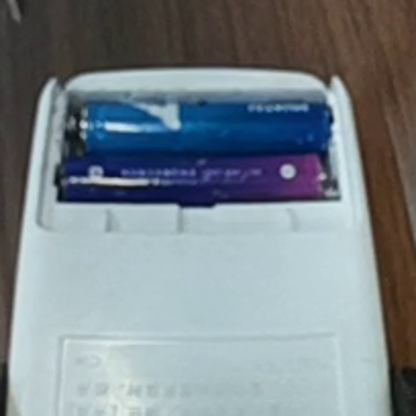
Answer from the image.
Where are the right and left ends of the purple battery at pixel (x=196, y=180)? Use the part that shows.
(x=333, y=177) and (x=60, y=179)

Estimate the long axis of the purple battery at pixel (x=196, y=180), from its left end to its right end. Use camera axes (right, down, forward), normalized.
(1.00, -0.01, 0.03)

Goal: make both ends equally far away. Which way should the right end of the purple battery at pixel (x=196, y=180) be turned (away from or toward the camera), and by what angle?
turn it toward the camera by 1°

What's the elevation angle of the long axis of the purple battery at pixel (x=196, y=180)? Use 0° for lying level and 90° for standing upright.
33°

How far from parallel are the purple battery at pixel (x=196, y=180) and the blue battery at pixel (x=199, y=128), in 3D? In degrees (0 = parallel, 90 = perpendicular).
1°

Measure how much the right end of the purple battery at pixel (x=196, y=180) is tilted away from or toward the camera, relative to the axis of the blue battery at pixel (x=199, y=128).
away from the camera by 1°

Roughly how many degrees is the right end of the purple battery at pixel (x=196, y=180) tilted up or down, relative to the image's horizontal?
0°

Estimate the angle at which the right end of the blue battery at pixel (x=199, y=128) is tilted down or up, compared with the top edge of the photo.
0°

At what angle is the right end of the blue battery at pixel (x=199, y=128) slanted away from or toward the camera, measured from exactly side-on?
0°

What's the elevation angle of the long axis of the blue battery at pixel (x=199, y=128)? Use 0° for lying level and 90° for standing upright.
32°

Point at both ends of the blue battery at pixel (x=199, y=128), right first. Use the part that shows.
(x=331, y=126) and (x=68, y=128)

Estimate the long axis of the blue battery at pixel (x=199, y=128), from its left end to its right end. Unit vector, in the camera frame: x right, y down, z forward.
(1.00, -0.01, 0.01)

